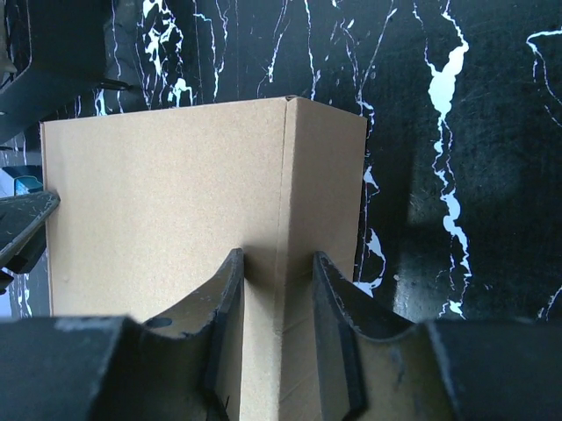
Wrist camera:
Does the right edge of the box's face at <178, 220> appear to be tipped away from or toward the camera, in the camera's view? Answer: toward the camera
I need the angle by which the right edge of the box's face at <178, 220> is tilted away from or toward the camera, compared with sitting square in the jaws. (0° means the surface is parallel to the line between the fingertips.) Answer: toward the camera by 38°
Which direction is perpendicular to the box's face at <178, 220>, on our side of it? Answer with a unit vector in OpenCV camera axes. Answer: x=-0.63, y=0.07, z=-0.78
